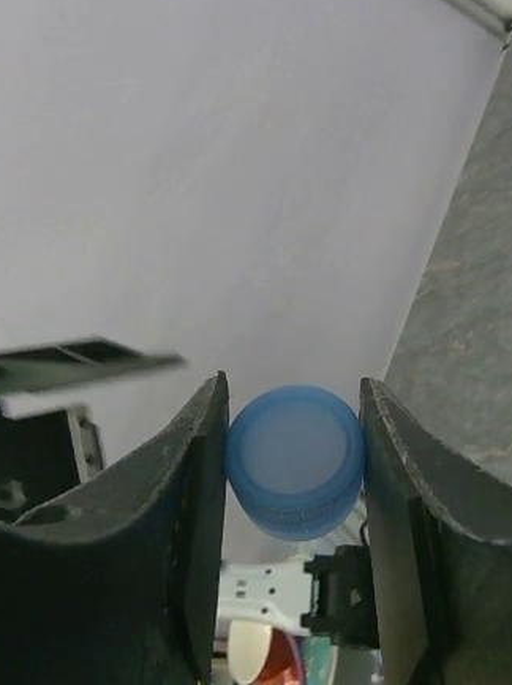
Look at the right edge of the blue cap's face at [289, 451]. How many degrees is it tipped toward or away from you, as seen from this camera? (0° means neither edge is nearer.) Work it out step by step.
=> Normal (right, down, forward): (-0.13, -0.46, -0.88)
Result: 5° toward
